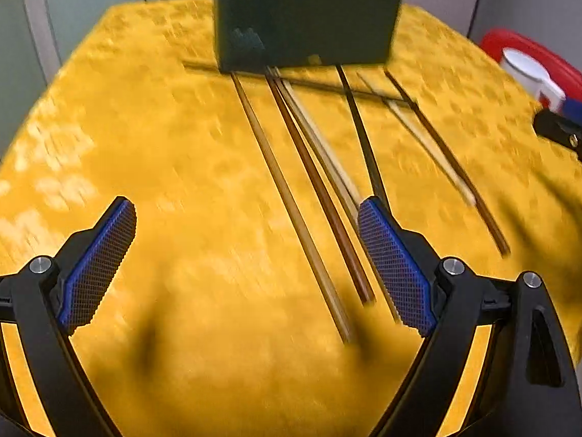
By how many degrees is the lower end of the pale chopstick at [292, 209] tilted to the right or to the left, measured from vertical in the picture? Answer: Right by 24 degrees.
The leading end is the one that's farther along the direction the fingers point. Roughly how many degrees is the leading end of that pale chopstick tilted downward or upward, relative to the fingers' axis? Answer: Up by 22 degrees.
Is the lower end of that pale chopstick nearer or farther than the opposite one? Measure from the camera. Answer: Nearer.
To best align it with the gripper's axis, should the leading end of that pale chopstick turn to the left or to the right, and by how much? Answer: Turn it right by 15 degrees.
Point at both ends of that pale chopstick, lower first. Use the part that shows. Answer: [351, 342] and [232, 74]
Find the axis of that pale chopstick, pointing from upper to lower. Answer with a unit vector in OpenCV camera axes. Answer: [0.34, 0.80, -0.50]
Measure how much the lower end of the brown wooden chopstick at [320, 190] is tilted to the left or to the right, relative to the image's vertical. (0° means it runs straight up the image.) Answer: Right by 24 degrees.
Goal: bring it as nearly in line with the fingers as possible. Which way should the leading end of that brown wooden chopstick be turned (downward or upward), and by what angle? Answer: Turn it down by 22 degrees.
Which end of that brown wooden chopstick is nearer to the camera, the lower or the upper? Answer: Lower.
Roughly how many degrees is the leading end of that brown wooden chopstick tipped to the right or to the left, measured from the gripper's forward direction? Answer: Left by 11 degrees.
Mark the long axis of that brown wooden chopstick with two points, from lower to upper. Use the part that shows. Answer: [369, 304] and [267, 76]
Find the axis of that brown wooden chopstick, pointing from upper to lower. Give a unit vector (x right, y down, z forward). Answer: [0.28, 0.81, -0.52]
